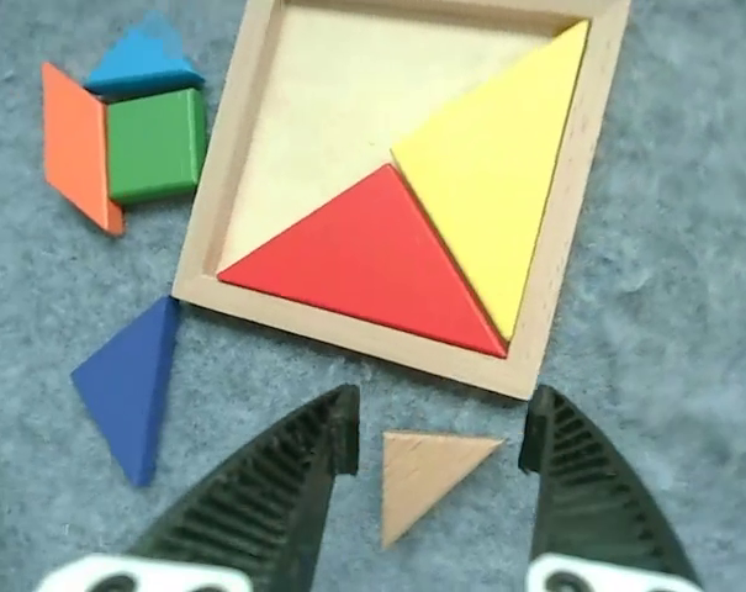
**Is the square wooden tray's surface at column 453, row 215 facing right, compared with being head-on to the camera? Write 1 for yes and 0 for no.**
0

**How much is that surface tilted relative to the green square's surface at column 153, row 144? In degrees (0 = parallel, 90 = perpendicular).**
1°.

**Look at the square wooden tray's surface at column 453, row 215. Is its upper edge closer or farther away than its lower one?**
Farther away.

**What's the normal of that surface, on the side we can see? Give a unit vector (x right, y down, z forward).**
[-0.28, -0.09, -0.96]

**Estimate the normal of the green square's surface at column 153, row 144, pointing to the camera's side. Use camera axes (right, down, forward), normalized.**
[-0.27, -0.10, -0.96]

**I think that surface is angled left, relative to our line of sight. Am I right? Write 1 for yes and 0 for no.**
1

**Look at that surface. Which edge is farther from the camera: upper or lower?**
The upper edge.

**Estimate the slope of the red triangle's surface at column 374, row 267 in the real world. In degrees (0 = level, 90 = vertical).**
0°.

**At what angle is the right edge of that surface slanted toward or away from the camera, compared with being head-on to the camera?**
Toward the camera by 16°.

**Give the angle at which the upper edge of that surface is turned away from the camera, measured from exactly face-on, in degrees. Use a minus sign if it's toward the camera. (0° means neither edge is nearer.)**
8

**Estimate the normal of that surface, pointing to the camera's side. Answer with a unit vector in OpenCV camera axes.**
[-0.28, -0.09, -0.96]

